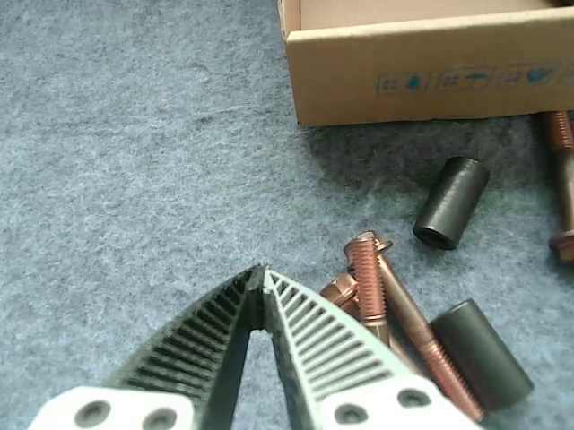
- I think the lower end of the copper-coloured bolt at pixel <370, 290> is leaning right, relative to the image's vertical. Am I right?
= yes
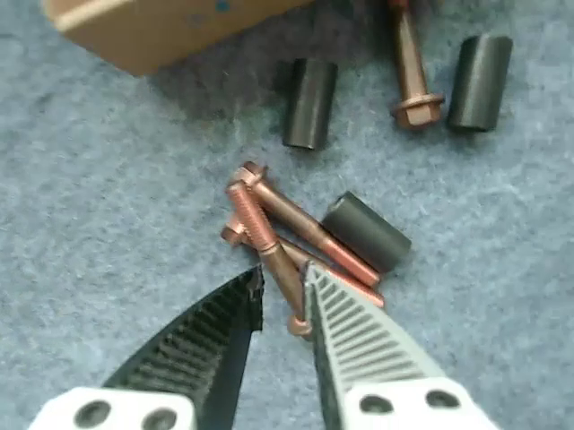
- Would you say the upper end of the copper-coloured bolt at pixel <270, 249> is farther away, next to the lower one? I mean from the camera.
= no
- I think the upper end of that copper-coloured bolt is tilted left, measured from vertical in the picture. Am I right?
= yes
